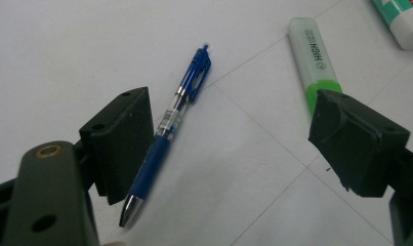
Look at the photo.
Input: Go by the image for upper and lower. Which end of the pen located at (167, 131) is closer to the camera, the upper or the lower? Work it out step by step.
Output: Ends: upper (209, 45); lower (121, 226)
Axis, lower to upper (right, down, forward): (0.32, -0.81, 0.49)
Result: lower
